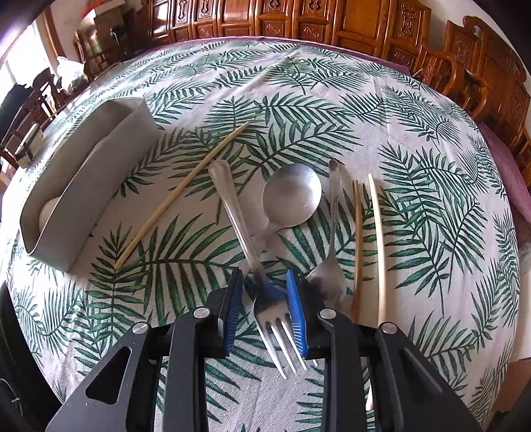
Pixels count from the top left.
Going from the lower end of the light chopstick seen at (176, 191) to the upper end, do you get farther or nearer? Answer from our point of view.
Farther.
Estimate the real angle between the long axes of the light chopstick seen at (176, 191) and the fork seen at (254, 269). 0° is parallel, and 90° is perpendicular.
53°.
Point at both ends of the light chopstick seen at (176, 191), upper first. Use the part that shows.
(248, 121) and (115, 270)
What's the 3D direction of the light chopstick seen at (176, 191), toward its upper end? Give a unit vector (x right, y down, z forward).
x=0.56, y=-0.75, z=0.36
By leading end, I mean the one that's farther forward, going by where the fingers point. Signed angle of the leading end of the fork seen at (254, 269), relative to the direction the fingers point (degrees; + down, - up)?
-49
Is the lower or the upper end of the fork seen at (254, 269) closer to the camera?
The lower end.
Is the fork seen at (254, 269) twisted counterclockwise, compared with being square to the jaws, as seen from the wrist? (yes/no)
Yes.
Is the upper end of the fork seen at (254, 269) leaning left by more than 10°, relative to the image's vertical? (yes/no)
Yes.
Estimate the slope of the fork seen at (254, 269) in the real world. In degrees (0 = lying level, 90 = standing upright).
0°.
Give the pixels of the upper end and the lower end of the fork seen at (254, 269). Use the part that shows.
(219, 159) and (293, 376)
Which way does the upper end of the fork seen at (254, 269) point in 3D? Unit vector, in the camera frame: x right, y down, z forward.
x=-0.33, y=-0.83, z=0.45
